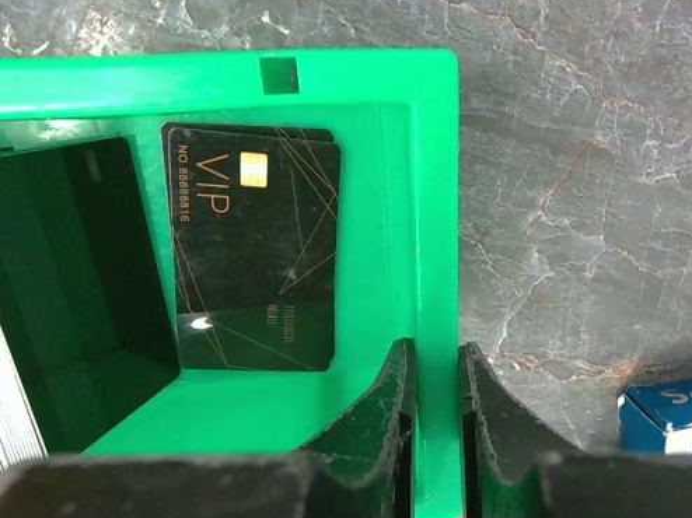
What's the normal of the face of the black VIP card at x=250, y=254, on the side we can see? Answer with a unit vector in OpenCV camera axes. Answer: x=0.01, y=0.28, z=-0.96
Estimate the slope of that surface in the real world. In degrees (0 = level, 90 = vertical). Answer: 2°
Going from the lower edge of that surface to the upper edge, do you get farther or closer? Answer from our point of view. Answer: Closer
